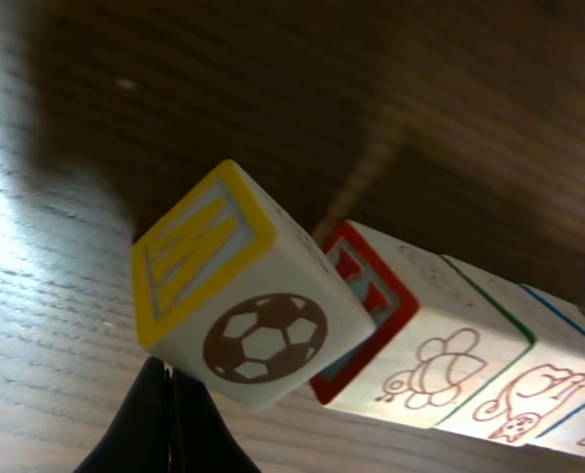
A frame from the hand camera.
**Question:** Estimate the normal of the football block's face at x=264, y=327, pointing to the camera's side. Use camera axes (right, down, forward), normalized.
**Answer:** [0.31, 0.48, -0.82]

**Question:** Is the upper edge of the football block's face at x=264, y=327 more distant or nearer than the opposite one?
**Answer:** Nearer

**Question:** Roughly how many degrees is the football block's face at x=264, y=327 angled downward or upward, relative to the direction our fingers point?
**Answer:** 4° down

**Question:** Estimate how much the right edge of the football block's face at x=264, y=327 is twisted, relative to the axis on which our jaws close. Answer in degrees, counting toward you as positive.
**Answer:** -3

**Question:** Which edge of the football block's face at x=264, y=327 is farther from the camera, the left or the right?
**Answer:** Right

